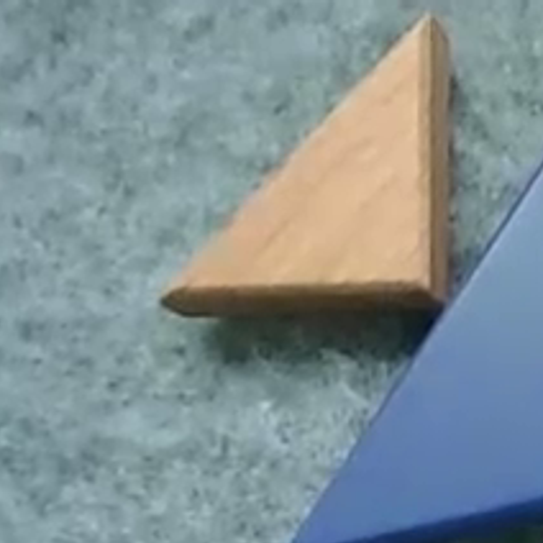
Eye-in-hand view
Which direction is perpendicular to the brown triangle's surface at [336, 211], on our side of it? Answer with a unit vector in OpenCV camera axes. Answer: [-0.43, -0.36, -0.83]
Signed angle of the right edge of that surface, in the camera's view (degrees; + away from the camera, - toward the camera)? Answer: -25
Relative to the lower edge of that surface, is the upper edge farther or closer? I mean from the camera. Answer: Farther
